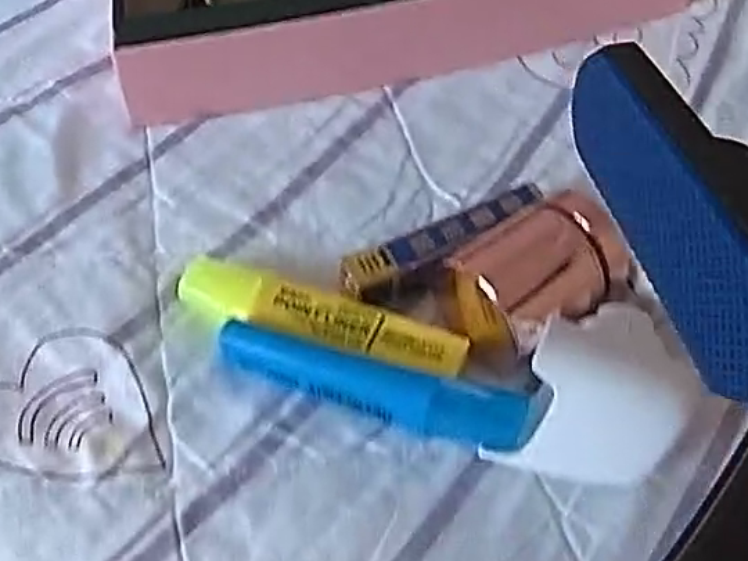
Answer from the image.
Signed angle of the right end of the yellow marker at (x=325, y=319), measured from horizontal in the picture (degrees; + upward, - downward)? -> -16
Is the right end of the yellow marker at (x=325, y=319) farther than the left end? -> No.
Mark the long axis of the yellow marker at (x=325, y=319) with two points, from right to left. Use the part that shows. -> (x=471, y=356) and (x=182, y=273)
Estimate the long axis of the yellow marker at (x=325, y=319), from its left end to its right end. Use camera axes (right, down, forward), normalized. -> (0.95, 0.28, -0.14)
